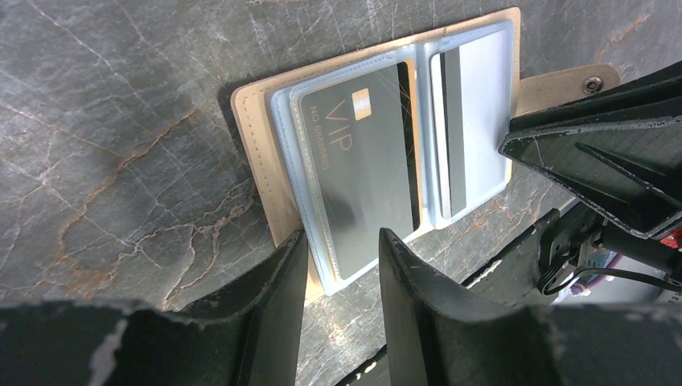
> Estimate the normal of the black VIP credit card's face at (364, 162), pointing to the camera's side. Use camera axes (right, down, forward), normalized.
(0.55, 0.31, -0.78)
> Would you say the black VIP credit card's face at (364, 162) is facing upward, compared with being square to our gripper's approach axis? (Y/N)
Y
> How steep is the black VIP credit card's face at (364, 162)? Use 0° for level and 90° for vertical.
1°
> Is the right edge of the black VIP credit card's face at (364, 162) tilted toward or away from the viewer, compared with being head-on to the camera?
Away from the viewer
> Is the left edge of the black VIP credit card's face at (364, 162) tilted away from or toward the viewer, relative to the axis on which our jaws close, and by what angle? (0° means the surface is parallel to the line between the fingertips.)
34° toward the viewer
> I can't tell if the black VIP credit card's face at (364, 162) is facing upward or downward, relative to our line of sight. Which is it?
Downward
